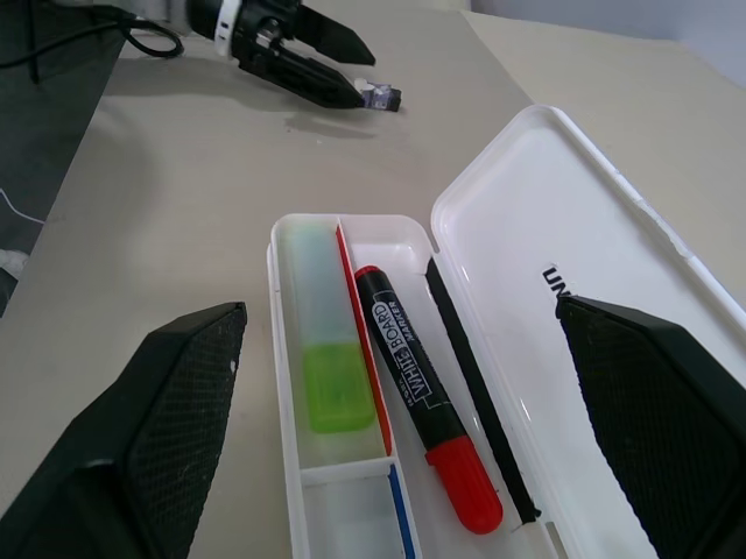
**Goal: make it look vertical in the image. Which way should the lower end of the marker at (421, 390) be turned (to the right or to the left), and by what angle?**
turn it 25 deg left

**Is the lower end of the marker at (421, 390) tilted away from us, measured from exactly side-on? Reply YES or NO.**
NO

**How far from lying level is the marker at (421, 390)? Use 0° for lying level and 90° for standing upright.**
2 deg

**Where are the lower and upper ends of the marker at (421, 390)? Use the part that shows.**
(489, 532) and (363, 267)

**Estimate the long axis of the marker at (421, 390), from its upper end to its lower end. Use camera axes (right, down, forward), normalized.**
(0.36, 0.75, -0.55)

